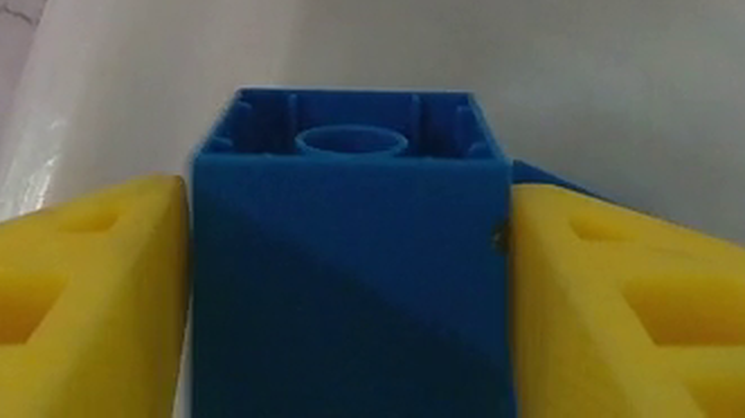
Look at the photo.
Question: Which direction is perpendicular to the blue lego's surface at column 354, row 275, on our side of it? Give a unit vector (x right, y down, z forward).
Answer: x=0.02, y=0.29, z=-0.96

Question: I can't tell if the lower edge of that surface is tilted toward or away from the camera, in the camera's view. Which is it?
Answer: away from the camera

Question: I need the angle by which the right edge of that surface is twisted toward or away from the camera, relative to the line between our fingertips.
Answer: 0 deg

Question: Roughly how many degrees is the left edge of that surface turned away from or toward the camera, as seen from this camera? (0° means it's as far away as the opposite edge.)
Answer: 0 deg

